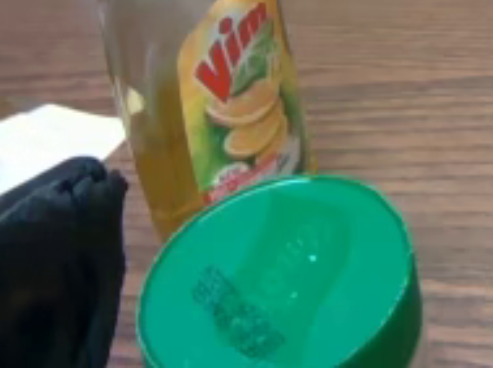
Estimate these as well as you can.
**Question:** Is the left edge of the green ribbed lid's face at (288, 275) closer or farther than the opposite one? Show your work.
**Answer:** Normal (right, down, forward): [-0.19, -0.71, -0.68]
Result: Farther.

